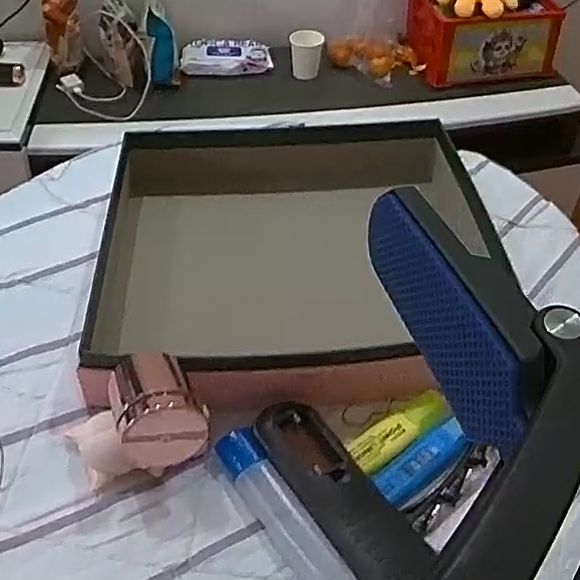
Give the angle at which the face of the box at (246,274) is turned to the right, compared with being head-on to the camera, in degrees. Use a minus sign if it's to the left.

3

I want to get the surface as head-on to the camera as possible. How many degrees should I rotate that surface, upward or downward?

turn it down by 42°

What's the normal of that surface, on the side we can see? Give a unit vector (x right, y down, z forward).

[0.08, -0.65, -0.76]

